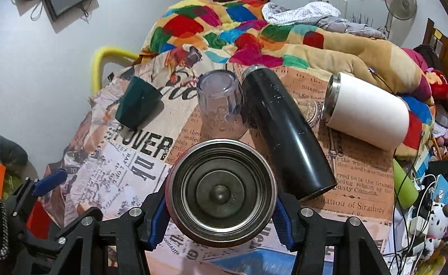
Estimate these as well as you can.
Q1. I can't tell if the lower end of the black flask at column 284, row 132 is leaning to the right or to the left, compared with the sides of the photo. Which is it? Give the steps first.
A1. Ends: lower column 313, row 199; upper column 248, row 69
Result: right

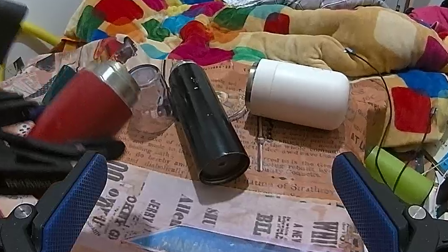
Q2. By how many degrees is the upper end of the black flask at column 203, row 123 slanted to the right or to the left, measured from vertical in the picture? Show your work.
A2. Ends: upper column 180, row 62; lower column 226, row 183
Result: 21° left

